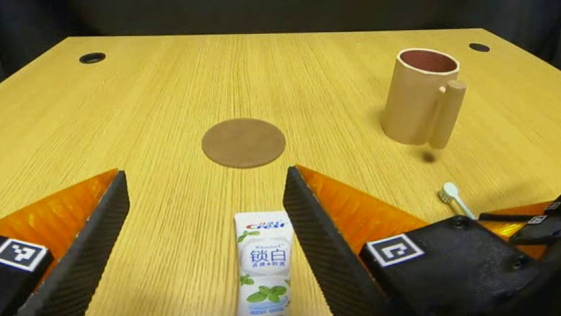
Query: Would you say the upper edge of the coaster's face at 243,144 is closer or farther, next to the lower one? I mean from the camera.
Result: farther
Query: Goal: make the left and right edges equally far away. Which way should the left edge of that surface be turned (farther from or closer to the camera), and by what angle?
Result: 0 degrees
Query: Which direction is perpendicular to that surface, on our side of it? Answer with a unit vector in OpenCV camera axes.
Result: x=0.07, y=-0.73, z=-0.68
